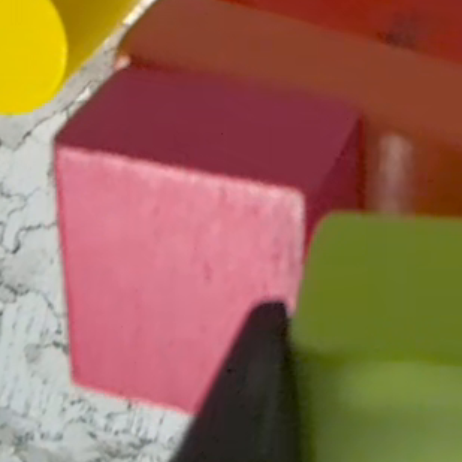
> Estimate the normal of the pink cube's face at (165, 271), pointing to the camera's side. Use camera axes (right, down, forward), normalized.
(-0.39, 0.59, -0.71)
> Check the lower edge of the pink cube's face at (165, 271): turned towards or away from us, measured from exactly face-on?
Away.
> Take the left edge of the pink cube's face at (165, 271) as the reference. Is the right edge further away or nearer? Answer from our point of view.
Nearer.
